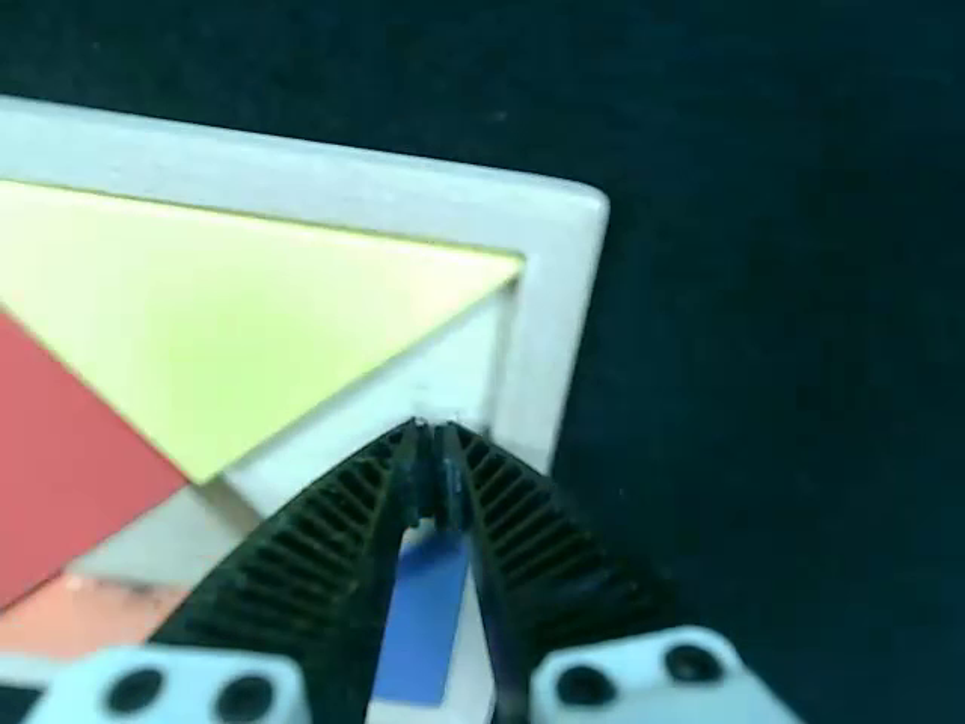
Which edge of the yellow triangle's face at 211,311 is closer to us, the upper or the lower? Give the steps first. Normal (right, down, forward): x=-0.04, y=0.44, z=-0.90
Result: upper
